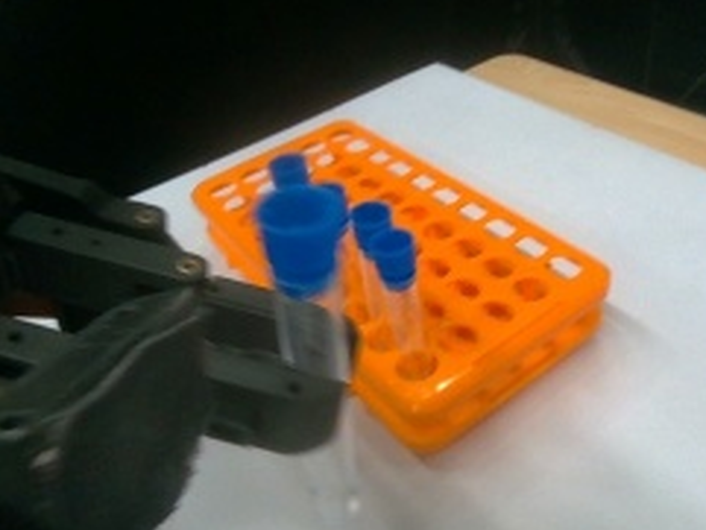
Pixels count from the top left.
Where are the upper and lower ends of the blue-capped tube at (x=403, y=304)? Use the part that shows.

(x=389, y=229) and (x=418, y=380)

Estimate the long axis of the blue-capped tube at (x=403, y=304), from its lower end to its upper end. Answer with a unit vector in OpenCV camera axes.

(-0.18, -0.71, -0.68)

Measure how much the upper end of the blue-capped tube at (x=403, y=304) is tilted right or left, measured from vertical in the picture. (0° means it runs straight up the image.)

Left by 11°.

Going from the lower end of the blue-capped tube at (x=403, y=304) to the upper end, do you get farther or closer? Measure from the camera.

Closer.

